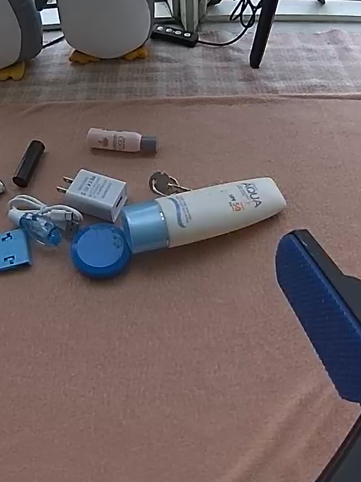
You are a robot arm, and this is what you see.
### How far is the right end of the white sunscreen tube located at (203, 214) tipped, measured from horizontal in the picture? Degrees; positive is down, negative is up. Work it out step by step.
Ends: right (282, 191); left (123, 233)
Result: -15

